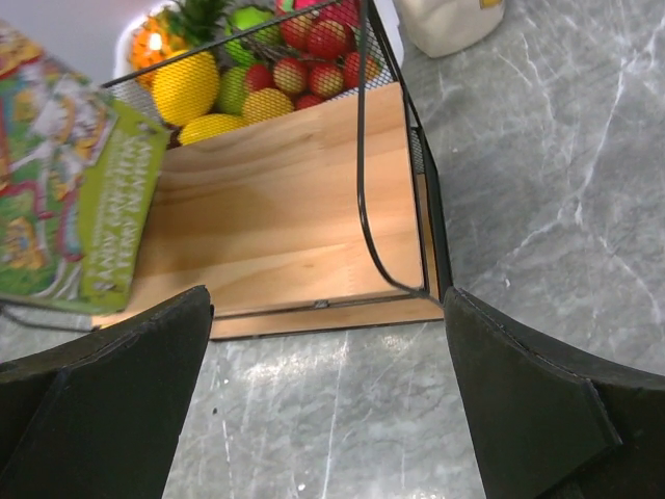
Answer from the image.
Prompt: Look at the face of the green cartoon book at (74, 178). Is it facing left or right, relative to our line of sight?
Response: Right.

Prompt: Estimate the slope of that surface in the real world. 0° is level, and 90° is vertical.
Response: 86°.

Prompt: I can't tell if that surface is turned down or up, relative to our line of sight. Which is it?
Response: Down.

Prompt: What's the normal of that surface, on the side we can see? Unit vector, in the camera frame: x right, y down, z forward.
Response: [0.82, 0.28, -0.50]

